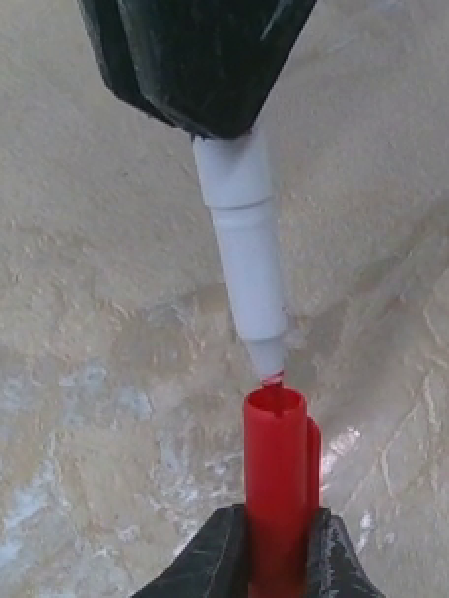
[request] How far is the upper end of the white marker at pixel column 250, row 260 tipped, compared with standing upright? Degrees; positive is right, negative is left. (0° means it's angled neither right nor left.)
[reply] -1
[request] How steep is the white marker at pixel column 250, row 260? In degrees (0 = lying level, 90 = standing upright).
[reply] 56°.
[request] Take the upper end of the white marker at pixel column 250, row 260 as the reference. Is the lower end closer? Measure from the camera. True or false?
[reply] False.
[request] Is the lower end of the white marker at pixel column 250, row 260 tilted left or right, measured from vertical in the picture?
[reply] Right.
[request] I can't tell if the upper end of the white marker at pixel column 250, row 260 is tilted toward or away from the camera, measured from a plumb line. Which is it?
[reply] Away.
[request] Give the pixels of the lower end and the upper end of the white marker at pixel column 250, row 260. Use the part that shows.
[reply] column 270, row 380 and column 229, row 132
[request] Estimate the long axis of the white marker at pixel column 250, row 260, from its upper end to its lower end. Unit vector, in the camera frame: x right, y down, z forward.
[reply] x=0.16, y=0.89, z=0.44
